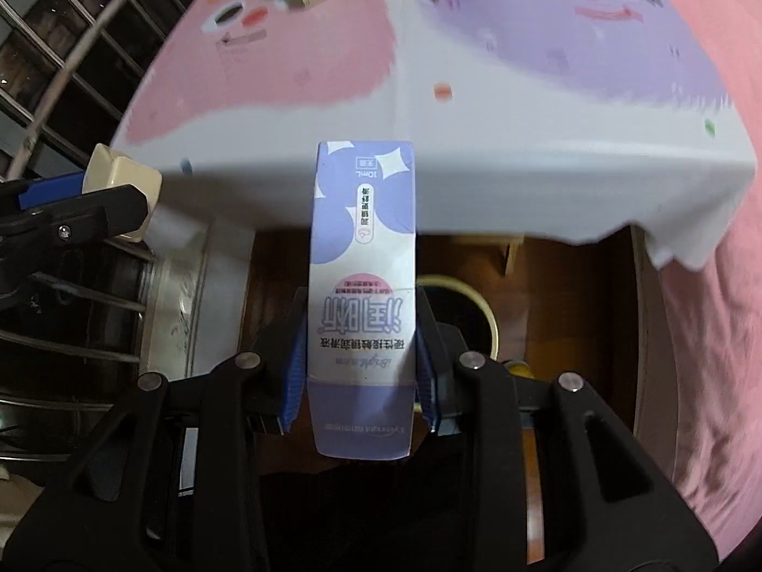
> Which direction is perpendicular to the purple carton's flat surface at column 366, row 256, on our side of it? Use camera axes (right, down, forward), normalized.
(-0.12, -0.12, -0.99)
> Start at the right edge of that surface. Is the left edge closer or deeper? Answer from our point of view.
deeper
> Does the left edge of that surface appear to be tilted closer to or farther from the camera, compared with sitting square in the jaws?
farther
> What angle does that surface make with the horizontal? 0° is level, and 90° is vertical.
5°
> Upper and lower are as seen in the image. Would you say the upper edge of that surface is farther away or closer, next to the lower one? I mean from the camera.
farther away
